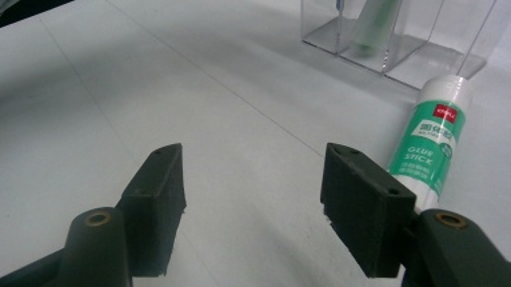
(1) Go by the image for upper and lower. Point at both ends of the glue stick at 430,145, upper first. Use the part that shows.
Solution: 451,75 and 410,210
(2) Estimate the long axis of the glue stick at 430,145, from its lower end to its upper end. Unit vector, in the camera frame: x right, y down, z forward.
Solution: [0.49, -0.69, 0.54]
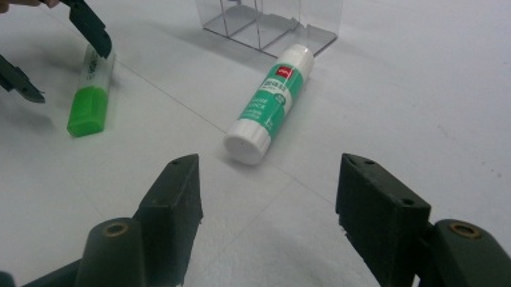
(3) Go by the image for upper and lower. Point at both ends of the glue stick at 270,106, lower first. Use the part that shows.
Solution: 238,160 and 304,46
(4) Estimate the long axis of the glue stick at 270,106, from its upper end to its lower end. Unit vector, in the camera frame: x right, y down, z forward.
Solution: [-0.41, 0.73, -0.55]
